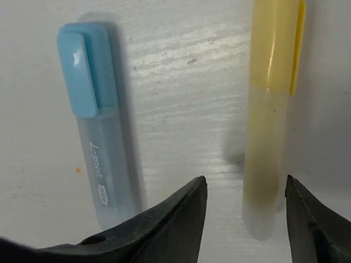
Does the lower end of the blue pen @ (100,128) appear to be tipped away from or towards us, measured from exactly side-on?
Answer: away
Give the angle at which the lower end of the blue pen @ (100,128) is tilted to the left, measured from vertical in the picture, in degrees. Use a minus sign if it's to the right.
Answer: -10
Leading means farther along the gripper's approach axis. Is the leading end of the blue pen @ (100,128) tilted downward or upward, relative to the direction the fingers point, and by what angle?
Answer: 64 degrees up
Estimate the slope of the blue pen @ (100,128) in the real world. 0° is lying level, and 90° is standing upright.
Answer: 3 degrees
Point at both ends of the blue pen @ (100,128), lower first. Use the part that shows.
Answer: (117,226) and (81,22)
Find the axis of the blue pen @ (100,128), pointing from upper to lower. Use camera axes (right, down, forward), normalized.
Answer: (0.06, 0.93, 0.35)
